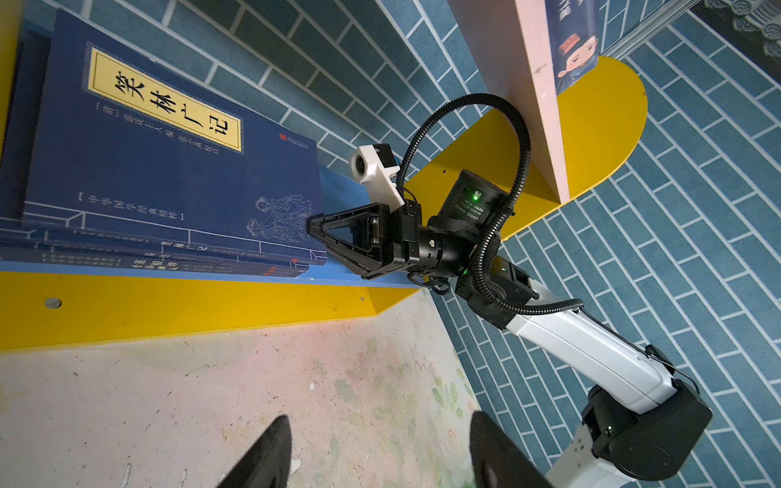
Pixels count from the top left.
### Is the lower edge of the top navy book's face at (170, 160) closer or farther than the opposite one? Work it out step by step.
Normal (right, down, forward): (0.75, -0.35, -0.56)
Result: Closer

